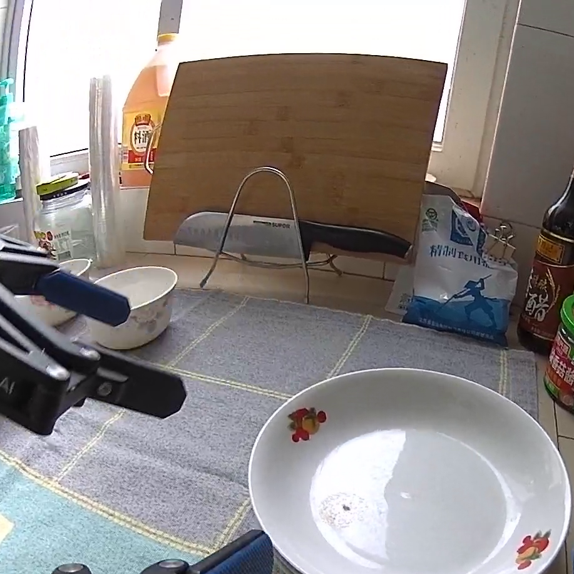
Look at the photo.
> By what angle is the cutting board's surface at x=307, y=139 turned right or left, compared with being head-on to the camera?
left by 18°
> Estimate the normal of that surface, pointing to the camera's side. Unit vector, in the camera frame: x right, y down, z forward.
[-0.33, 0.06, -0.94]
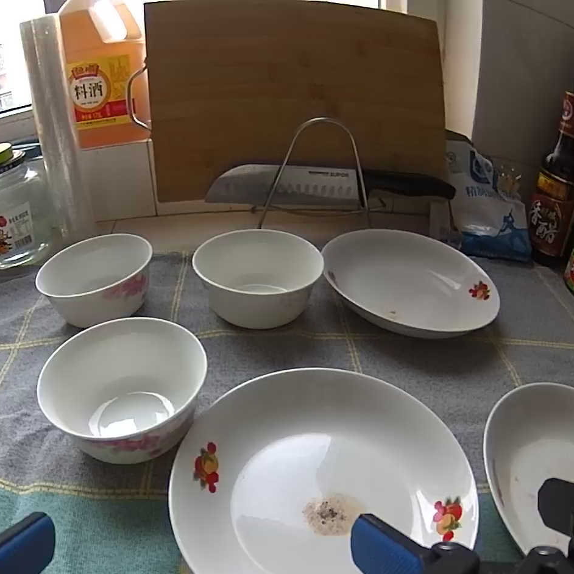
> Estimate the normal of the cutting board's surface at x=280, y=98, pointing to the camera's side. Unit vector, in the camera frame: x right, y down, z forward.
[0.19, 0.24, -0.95]
